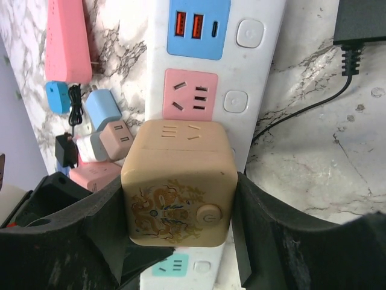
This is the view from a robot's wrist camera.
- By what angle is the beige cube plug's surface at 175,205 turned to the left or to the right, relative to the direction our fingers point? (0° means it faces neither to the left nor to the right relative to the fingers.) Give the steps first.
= Normal (right, down, forward): [0.02, 0.41, -0.91]
Fingers: [0.00, -0.76, 0.65]
Result: Right by 2 degrees.
